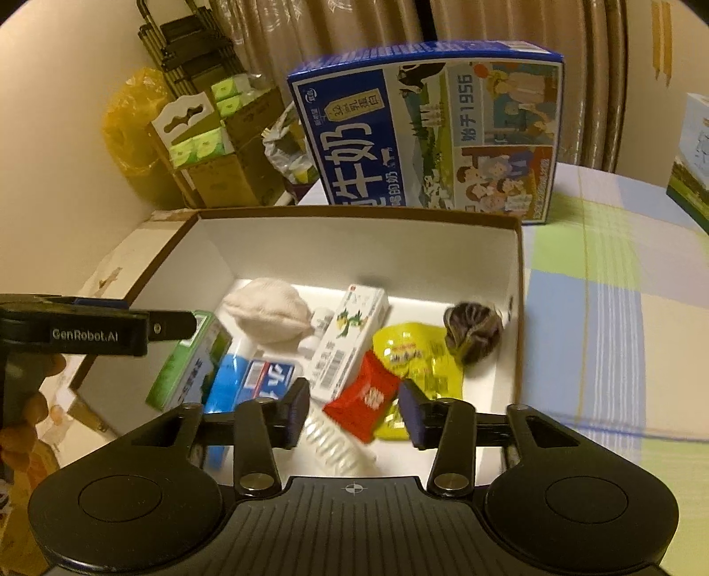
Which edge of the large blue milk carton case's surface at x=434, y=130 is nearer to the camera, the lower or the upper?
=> Upper.
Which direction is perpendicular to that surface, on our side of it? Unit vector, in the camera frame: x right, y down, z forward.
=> x=-0.07, y=0.76, z=-0.65
